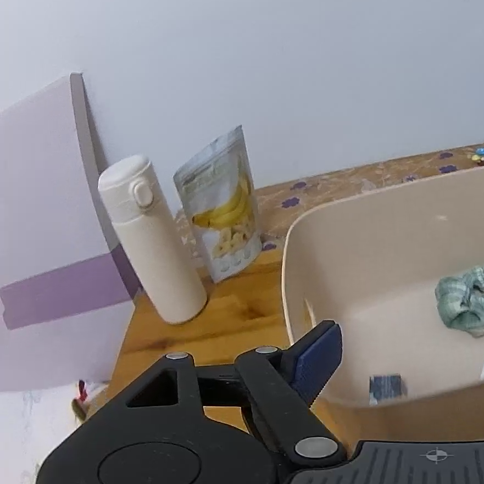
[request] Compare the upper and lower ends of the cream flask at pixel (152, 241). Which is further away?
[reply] the lower end
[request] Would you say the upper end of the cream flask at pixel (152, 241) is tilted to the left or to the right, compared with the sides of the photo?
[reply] to the left
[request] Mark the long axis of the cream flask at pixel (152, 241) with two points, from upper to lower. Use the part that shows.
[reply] (119, 160) and (191, 318)
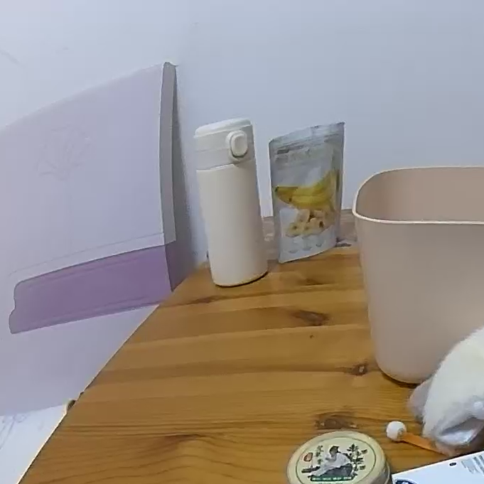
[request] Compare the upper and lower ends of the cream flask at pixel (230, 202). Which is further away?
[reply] the lower end
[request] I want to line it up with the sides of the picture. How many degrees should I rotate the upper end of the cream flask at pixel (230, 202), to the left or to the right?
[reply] turn it 8° to the right
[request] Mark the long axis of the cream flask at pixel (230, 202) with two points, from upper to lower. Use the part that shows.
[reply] (221, 121) and (243, 284)
